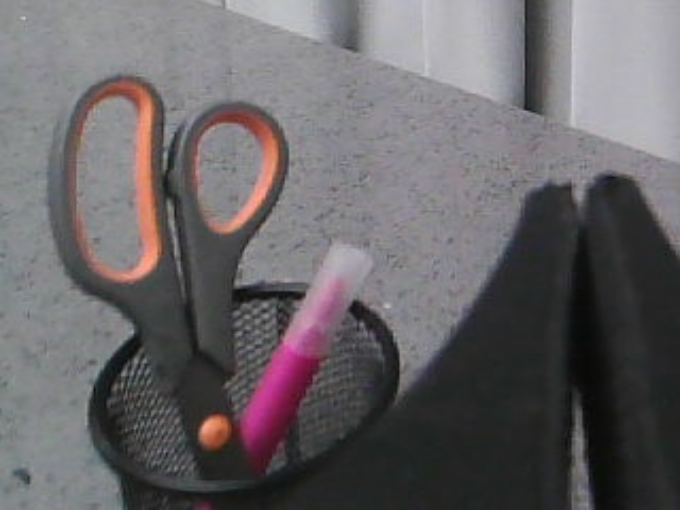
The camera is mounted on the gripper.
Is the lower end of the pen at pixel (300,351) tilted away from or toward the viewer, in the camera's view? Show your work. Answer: Ends: lower (241,465); upper (355,247)
Axis, upper to lower (right, down, forward): x=-0.45, y=0.89, z=0.11
Result: Away.
